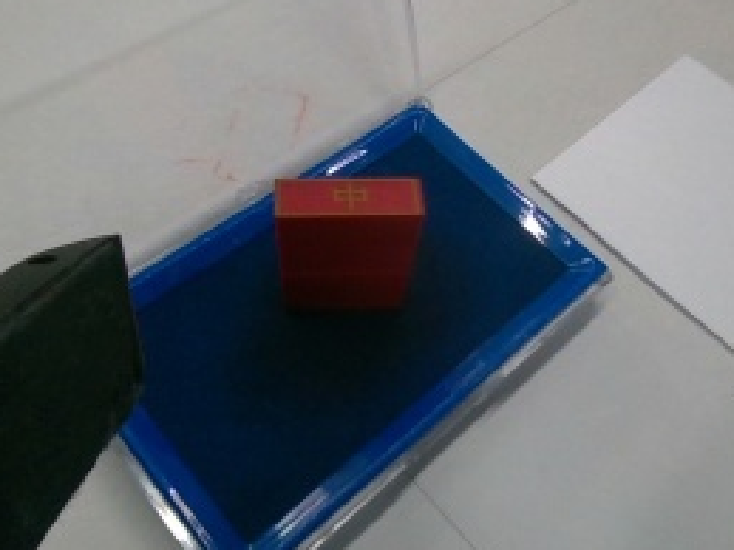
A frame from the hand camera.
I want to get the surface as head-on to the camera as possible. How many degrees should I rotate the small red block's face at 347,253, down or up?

Turn it 56 degrees up.

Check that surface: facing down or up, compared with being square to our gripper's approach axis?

Down.

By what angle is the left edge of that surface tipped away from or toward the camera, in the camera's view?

3 degrees toward the camera.

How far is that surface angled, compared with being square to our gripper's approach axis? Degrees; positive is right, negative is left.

6

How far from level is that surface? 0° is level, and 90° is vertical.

88 degrees.

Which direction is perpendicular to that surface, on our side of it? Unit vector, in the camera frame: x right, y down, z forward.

x=0.05, y=0.85, z=-0.53

